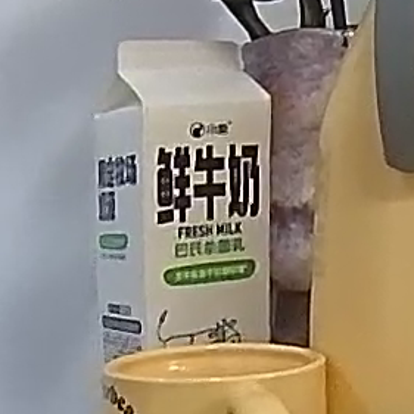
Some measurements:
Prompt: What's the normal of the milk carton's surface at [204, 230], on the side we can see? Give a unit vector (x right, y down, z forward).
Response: (0.41, -0.01, -0.91)

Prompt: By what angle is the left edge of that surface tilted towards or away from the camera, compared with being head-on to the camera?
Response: 24° towards the camera

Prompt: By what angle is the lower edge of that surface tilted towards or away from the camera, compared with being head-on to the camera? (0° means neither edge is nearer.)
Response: 0°

